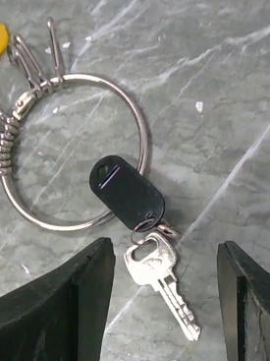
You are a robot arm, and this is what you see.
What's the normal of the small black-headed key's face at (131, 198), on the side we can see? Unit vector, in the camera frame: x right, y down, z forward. [-0.40, -0.27, -0.88]
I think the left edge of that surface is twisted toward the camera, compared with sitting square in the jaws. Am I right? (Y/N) N
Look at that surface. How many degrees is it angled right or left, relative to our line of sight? left by 25°
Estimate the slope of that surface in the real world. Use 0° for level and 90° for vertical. 8°
